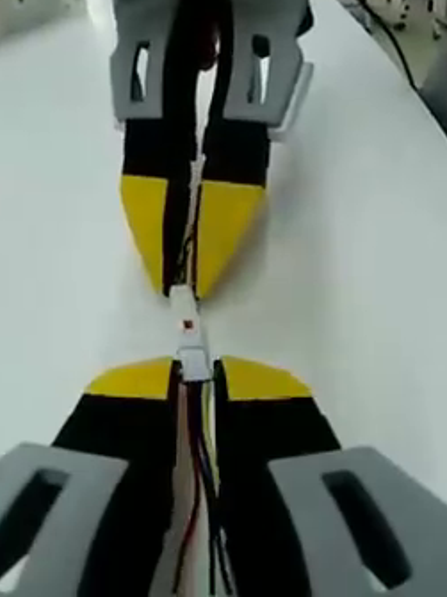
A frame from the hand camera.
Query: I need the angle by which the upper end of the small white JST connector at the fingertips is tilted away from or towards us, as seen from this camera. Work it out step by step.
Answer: Ends: upper (181, 285); lower (199, 382)
Axis, lower to upper (right, down, forward): (-0.22, -0.84, 0.50)
Result: Away by 26°.
